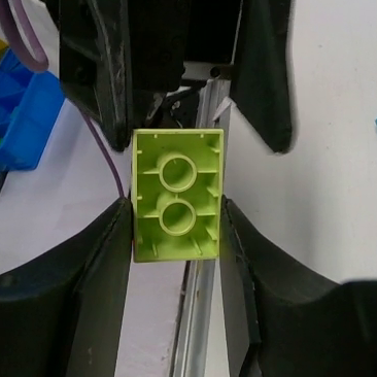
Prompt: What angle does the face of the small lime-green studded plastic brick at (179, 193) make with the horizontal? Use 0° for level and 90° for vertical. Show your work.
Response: Normal (right, down, forward): [0.15, 0.14, -0.98]
Up: [-0.53, -0.47, -0.71]
Result: 57°

